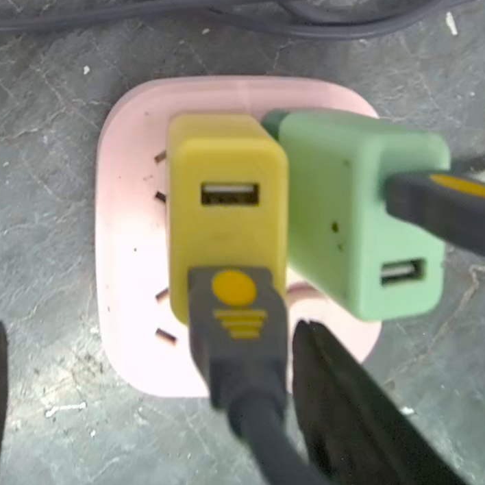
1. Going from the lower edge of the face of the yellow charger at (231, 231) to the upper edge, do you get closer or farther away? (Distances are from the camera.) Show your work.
Normal (right, down, forward): x=0.14, y=0.30, z=-0.94
Result: closer
